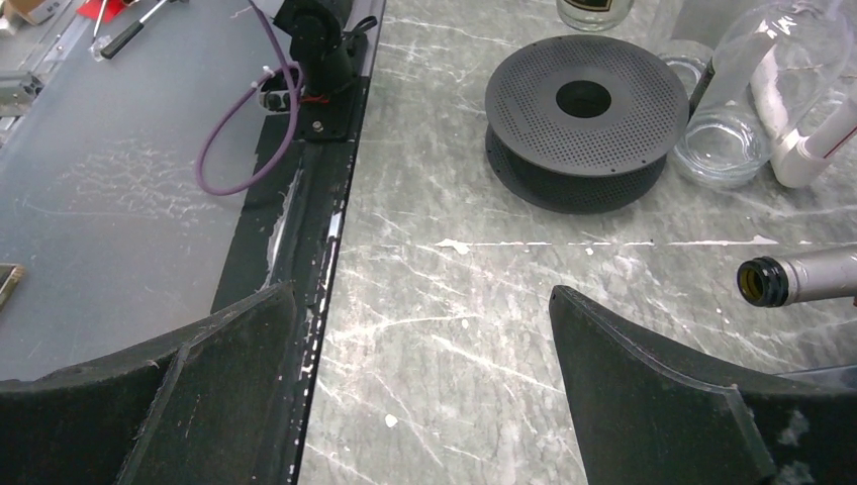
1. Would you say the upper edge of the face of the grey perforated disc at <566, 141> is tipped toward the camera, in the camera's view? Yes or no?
No
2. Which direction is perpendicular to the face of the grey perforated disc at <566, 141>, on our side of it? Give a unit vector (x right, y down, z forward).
x=-0.12, y=-0.49, z=-0.86
